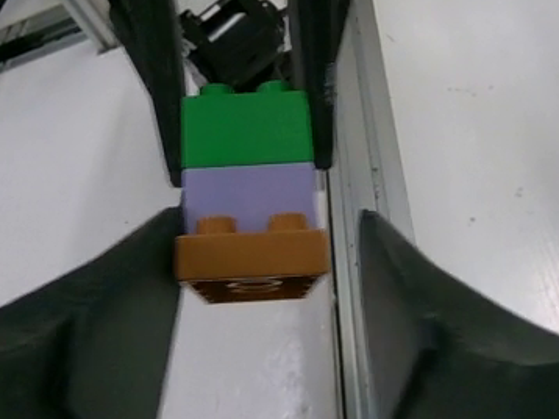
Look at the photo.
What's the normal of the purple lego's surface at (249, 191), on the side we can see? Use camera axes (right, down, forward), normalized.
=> x=0.04, y=-0.35, z=-0.94
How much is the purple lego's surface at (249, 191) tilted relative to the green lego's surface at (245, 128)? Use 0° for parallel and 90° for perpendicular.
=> 3°
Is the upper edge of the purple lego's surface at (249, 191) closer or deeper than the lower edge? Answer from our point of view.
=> deeper
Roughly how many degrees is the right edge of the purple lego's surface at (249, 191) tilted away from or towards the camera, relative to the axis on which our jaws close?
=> away from the camera by 4°
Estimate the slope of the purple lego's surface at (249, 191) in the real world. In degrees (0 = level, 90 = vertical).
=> 31°
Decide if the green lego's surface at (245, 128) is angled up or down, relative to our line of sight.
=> up
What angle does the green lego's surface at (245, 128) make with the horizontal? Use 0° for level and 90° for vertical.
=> 31°
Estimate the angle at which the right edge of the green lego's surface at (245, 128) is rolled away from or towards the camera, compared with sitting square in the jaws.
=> away from the camera by 2°
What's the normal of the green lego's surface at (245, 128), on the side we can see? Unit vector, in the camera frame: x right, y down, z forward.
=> x=0.01, y=-0.31, z=-0.95
